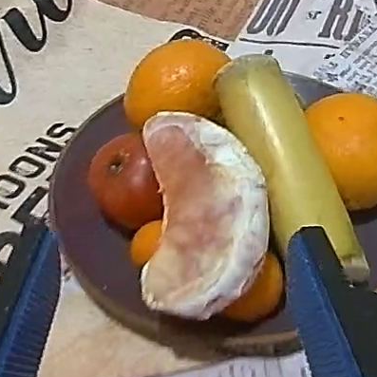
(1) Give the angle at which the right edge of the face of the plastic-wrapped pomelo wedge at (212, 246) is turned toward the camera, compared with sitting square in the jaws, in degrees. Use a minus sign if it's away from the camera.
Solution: 20
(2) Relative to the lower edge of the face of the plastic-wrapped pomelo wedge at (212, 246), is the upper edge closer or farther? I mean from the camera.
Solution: Farther
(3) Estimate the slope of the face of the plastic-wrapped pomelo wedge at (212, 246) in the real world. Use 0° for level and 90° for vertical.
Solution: 13 deg
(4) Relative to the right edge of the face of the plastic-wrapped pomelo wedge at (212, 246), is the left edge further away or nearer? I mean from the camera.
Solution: Further away
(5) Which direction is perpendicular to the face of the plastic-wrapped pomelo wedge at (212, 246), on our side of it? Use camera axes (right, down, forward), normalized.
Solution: (-0.32, -0.56, -0.76)
